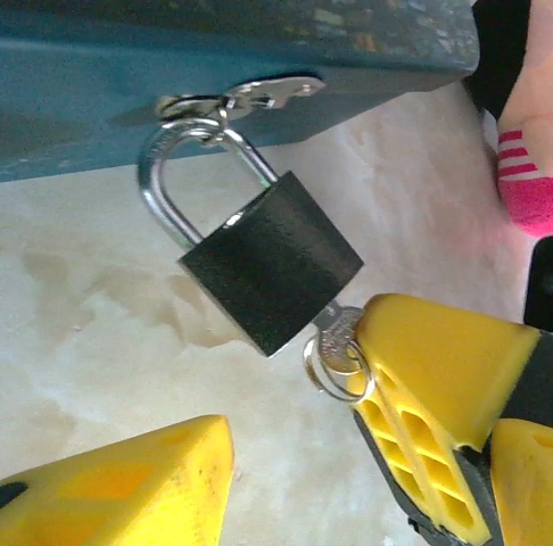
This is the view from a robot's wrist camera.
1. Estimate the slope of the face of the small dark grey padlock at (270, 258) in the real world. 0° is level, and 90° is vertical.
30 degrees
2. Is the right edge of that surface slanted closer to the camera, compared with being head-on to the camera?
no
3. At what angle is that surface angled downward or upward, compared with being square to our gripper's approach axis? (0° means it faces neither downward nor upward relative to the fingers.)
upward by 23 degrees
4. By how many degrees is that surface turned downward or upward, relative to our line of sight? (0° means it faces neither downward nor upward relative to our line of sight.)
0 degrees
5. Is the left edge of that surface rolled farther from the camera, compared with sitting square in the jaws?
no
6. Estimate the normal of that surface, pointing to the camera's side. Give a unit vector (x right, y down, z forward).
(0.20, 0.04, -0.98)
